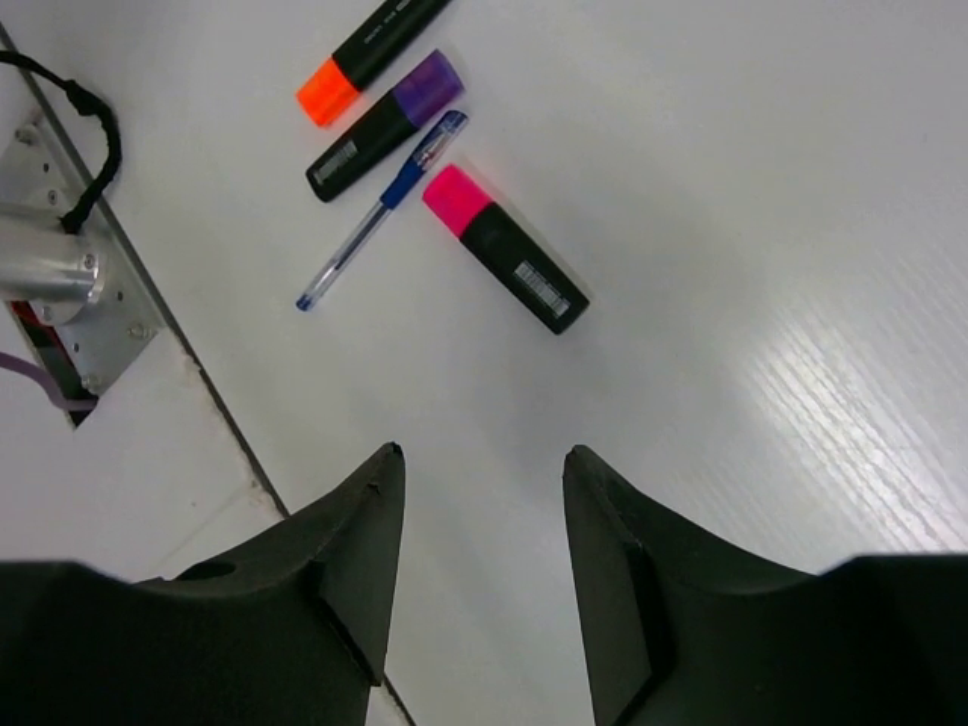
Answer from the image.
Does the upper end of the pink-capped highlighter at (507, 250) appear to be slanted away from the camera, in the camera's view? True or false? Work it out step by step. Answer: Ends: upper (437, 177); lower (574, 321)
Axis, lower to upper (right, down, forward): x=-0.66, y=-0.73, z=0.17
Result: true
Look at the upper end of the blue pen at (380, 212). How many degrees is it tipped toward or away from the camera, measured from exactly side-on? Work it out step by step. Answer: Ends: upper (462, 111); lower (300, 309)
Axis, lower to upper (right, down, forward): x=0.67, y=-0.66, z=-0.35
Result: toward by 18°
